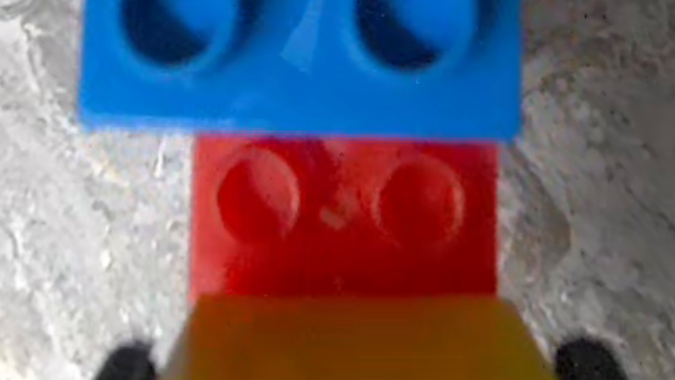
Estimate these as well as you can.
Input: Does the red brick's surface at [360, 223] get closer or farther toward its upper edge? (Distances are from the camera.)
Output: closer
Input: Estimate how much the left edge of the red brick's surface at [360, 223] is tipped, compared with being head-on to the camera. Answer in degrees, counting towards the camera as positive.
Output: 0
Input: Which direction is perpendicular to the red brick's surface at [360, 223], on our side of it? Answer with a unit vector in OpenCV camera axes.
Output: (-0.02, 0.37, -0.93)
